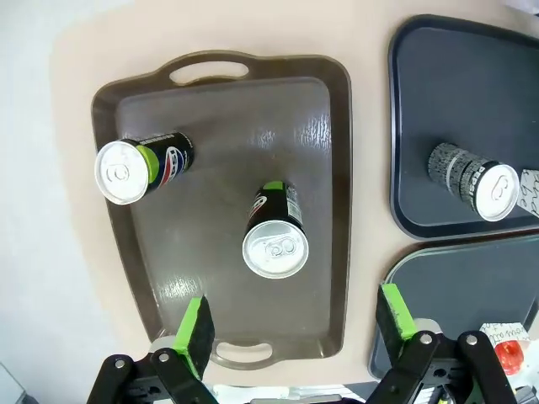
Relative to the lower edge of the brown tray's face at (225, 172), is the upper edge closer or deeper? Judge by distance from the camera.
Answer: closer
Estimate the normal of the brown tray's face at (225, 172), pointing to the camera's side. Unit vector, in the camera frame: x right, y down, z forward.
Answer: [-0.06, 0.34, -0.94]
